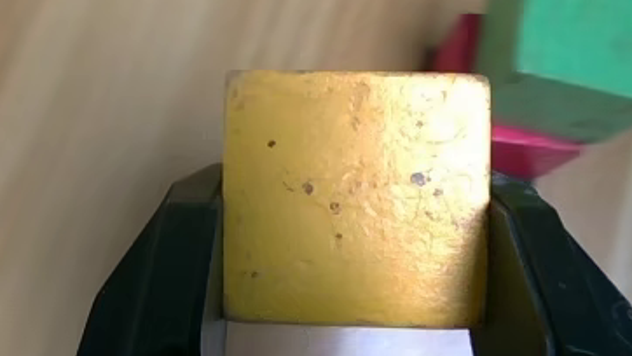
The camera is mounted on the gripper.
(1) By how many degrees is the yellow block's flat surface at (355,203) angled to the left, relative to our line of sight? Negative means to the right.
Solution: -3
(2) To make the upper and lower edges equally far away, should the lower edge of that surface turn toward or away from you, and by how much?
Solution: Turn it toward me by 2°.
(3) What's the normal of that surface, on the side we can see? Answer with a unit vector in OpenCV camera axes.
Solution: (-0.01, -0.01, -1.00)
